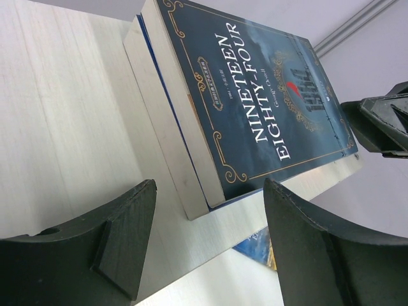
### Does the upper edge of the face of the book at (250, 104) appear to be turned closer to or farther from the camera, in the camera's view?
Farther

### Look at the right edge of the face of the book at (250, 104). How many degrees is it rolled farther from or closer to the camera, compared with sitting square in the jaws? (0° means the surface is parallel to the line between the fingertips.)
37 degrees farther

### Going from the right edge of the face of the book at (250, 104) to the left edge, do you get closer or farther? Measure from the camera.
Closer

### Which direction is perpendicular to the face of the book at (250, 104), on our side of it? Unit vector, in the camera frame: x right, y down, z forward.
x=0.57, y=-0.32, z=-0.75

